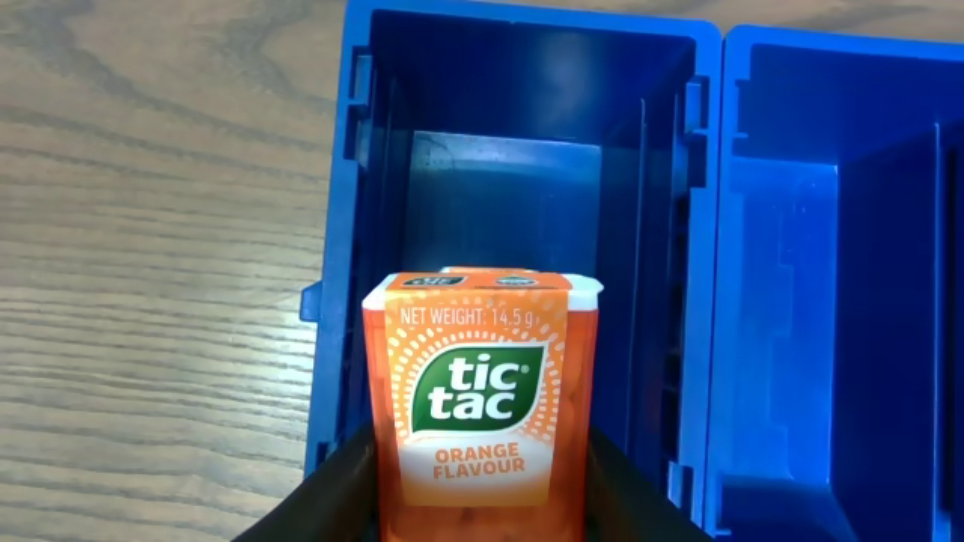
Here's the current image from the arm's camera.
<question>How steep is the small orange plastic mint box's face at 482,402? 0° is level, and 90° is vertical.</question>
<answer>13°</answer>
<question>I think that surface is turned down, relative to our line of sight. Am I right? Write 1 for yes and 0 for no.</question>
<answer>1</answer>
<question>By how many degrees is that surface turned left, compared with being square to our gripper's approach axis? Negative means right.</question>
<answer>-3</answer>
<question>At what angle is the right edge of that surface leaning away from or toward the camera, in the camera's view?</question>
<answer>0°</answer>
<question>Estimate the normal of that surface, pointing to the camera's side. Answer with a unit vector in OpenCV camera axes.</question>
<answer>x=0.00, y=0.13, z=-0.99</answer>
